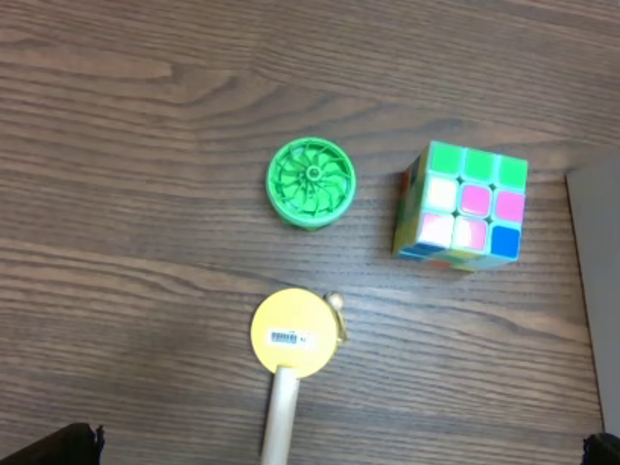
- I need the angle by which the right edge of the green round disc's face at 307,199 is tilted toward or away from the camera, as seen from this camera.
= Away from the camera by 4°.
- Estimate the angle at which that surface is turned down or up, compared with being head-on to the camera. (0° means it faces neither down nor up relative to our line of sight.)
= Up by 15°.
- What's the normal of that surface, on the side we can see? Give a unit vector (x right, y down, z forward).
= [0.07, -0.19, -0.98]
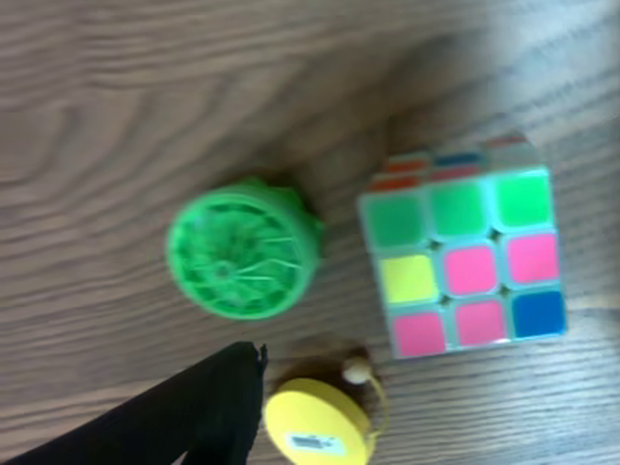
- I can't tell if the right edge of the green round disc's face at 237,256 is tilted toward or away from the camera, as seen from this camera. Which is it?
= Toward the camera.
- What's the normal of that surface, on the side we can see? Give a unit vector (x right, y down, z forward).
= [-0.30, 0.32, -0.90]
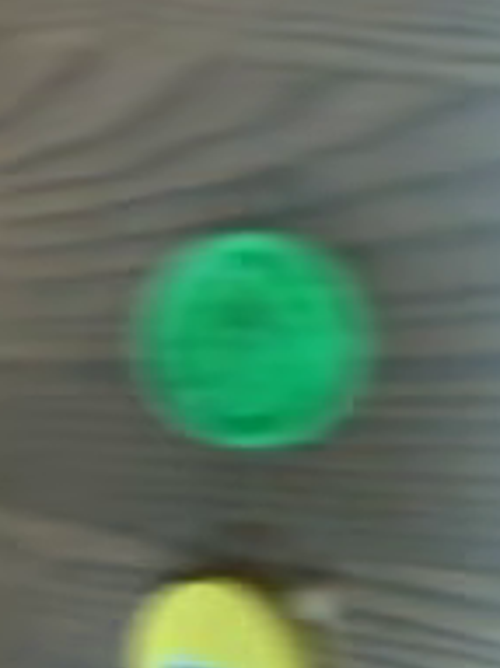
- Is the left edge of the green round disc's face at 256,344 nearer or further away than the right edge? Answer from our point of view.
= Further away.
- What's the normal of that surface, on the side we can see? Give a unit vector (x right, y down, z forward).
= [-0.15, 0.05, -0.99]
